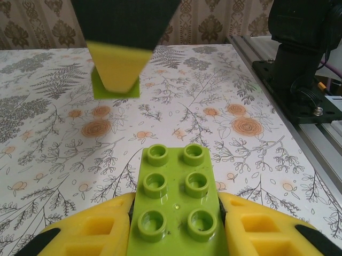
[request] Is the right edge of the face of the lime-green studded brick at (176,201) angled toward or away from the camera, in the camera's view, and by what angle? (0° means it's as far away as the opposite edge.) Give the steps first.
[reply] Normal (right, down, forward): x=-0.03, y=-0.81, z=-0.59
Result: Toward by 1°.
